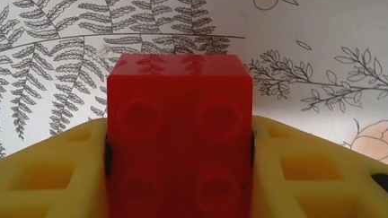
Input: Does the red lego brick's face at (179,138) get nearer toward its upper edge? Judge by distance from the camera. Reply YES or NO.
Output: YES
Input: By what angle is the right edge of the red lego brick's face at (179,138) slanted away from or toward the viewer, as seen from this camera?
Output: 0 degrees
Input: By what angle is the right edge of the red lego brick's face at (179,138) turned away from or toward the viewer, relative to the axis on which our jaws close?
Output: 1 degree toward the viewer
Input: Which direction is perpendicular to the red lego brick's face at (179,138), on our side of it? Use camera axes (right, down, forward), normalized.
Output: [0.04, 0.32, -0.95]
